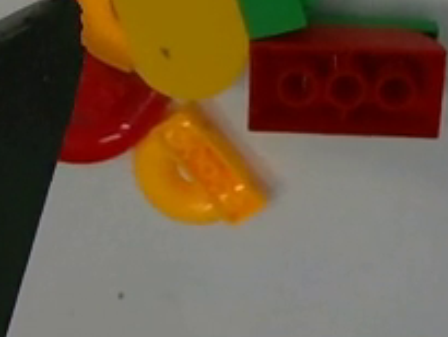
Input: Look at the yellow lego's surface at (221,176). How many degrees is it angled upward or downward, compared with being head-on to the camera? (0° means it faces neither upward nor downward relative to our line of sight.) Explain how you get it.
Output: Normal (right, down, forward): x=-0.23, y=0.58, z=-0.78
Result: Down by 37 degrees.
